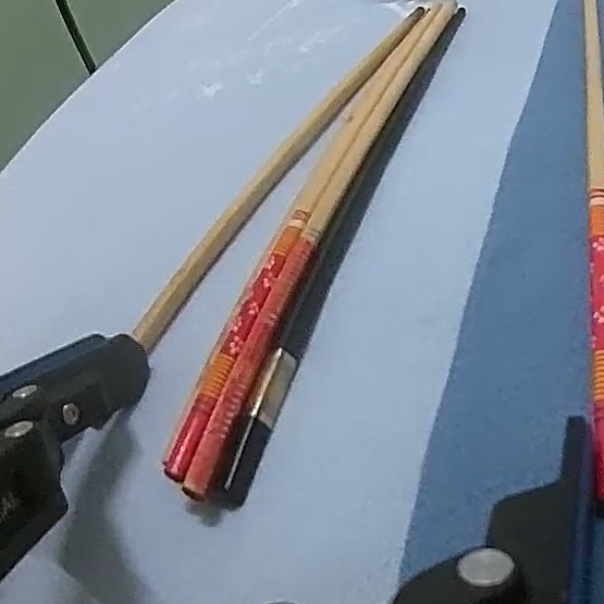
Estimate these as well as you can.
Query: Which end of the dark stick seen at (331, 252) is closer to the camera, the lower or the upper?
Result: the lower end
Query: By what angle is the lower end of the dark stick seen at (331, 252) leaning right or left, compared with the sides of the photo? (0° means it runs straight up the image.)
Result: 25 degrees left
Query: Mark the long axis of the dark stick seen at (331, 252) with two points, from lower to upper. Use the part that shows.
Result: (228, 508) and (463, 8)
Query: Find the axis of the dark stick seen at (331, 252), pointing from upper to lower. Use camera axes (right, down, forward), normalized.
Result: x=-0.35, y=0.74, z=-0.57
